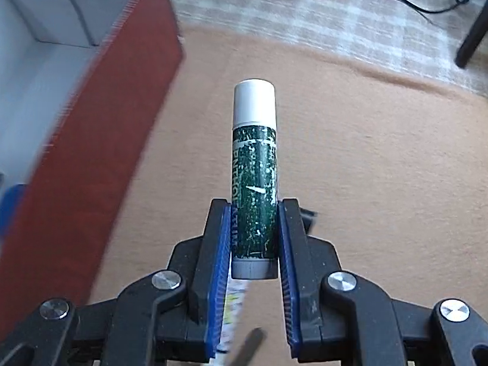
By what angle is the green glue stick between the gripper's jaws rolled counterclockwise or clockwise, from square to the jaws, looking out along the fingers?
0 deg.
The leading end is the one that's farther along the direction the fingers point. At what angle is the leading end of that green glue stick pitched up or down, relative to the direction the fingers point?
50 deg up.
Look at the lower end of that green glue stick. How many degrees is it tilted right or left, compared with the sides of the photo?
0 deg.
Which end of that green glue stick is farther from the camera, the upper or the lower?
Upper.
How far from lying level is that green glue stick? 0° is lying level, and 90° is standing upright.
7 deg.
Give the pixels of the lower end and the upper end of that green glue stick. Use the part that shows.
x=254, y=279 and x=254, y=79
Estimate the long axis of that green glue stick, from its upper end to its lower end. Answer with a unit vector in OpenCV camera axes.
(-0.01, 0.97, -0.25)
